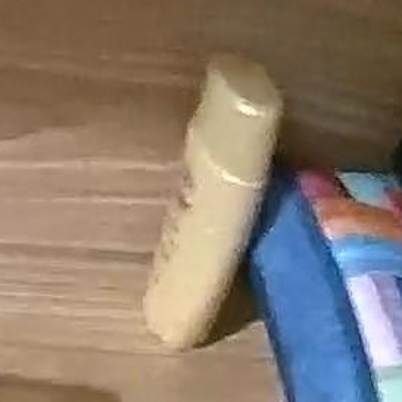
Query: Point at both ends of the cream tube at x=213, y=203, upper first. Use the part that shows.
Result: x=251, y=60 and x=165, y=344
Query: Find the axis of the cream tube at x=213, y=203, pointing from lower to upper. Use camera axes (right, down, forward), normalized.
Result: [0.26, -0.80, -0.55]
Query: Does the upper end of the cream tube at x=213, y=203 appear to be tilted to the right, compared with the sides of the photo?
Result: Yep.
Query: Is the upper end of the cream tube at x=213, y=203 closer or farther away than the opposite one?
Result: Closer.
